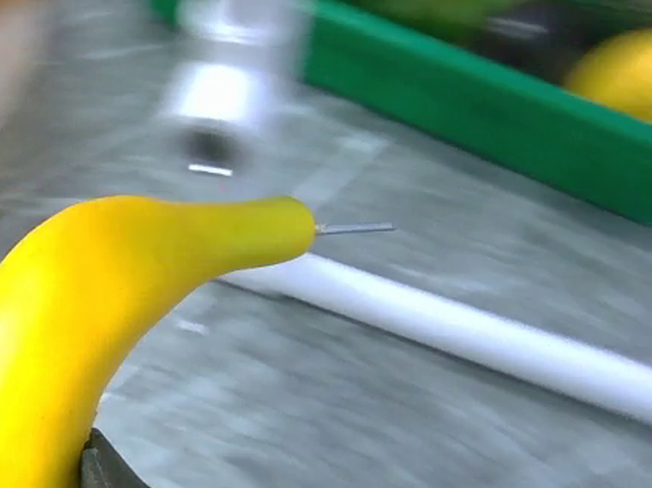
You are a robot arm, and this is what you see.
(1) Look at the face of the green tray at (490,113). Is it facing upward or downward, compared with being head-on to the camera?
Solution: Down
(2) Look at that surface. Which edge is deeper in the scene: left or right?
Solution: Left
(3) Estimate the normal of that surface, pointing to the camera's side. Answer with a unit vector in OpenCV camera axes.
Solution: x=-0.52, y=0.77, z=-0.37
